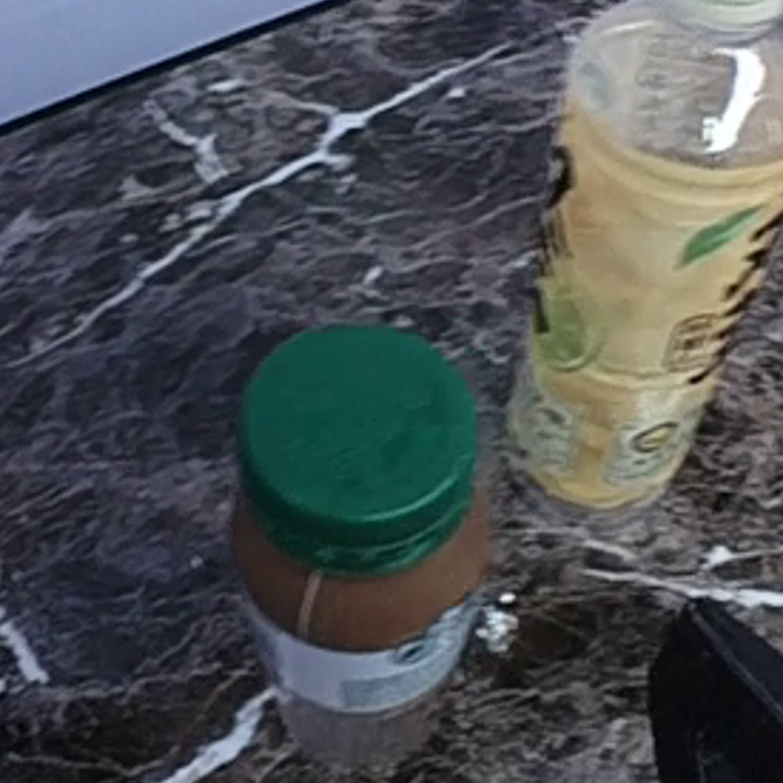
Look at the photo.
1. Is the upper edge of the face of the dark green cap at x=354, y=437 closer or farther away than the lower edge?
farther away
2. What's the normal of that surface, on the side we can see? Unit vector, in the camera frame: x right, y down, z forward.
[0.02, -0.51, -0.86]
